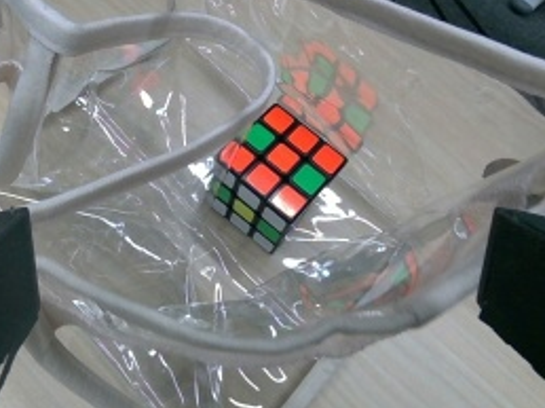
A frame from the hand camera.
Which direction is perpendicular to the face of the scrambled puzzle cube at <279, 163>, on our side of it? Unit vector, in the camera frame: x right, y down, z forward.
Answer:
x=0.14, y=-0.44, z=-0.89
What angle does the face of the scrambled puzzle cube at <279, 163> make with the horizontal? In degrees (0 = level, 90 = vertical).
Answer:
6°.
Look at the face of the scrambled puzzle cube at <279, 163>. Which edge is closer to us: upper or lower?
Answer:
The lower edge.
